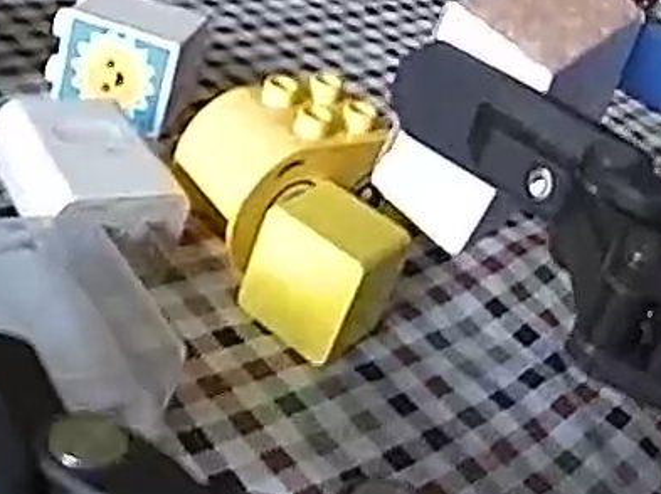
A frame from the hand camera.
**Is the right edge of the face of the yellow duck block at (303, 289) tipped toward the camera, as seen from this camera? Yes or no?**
Yes.

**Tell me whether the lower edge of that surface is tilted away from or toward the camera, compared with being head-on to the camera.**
Away.

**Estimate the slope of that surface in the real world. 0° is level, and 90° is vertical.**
87 degrees.

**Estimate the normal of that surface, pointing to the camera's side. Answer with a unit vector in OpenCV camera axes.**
[-0.50, 0.25, -0.83]

